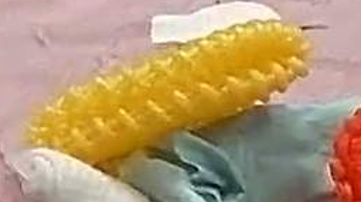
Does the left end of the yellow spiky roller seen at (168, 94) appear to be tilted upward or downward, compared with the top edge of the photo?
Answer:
Down.
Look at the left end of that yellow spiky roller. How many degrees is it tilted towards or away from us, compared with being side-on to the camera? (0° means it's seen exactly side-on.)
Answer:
3 deg away.
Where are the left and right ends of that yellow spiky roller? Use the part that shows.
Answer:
(30, 150) and (307, 44)
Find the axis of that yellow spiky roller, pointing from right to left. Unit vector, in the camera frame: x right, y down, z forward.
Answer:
[-0.94, 0.35, 0.04]
